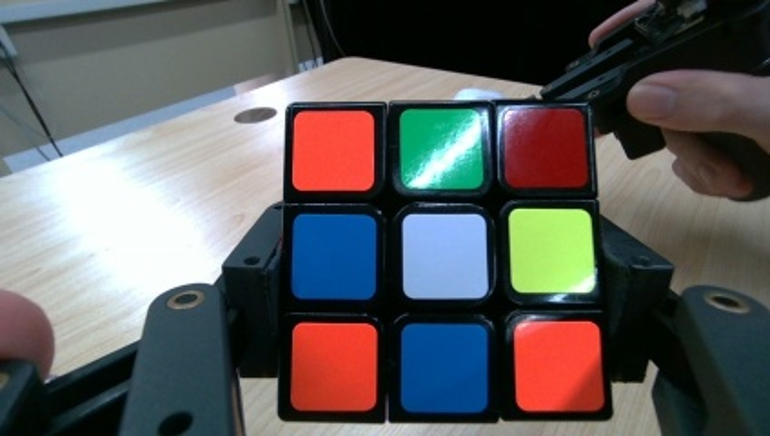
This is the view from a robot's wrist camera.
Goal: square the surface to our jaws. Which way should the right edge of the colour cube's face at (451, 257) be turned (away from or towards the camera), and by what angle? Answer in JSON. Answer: {"turn": "away", "degrees": 2}
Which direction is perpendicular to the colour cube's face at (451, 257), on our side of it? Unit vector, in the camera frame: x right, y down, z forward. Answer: x=-0.03, y=-0.08, z=-1.00
